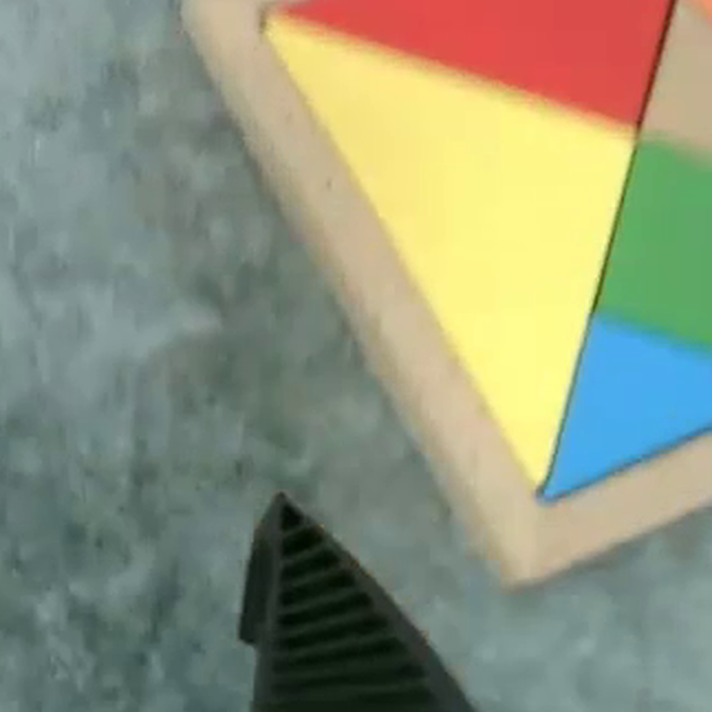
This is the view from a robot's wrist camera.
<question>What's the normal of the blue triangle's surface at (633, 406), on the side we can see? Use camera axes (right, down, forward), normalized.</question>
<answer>x=0.35, y=-0.17, z=-0.92</answer>
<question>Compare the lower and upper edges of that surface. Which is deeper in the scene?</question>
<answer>upper</answer>
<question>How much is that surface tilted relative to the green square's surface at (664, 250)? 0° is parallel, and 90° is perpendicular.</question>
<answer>4 degrees</answer>
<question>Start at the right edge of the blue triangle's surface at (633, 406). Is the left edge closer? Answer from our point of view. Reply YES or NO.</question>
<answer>YES</answer>
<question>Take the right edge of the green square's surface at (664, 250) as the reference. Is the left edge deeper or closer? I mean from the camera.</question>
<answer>closer</answer>
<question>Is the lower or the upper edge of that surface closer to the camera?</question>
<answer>lower</answer>
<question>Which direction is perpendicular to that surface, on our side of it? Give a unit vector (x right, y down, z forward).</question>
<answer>x=0.31, y=-0.22, z=-0.92</answer>
